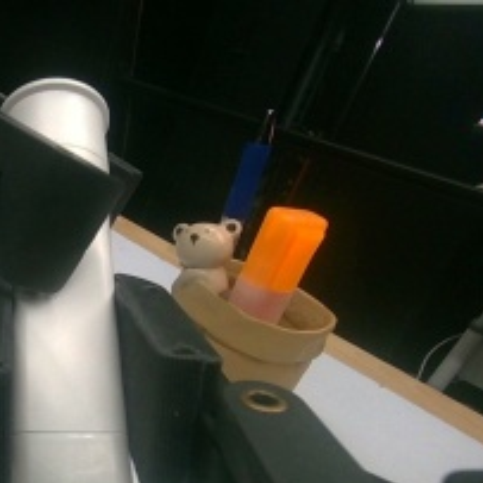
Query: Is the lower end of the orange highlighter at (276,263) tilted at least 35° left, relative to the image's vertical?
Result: No
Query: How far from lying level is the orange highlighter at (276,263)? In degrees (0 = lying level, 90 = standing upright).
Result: 86°
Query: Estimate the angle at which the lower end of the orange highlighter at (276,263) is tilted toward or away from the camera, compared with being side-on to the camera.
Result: Away by 19°
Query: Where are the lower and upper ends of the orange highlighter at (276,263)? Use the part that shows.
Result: (252,314) and (302,209)
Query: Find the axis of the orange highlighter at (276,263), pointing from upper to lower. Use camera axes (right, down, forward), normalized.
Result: [-0.34, 0.89, 0.31]
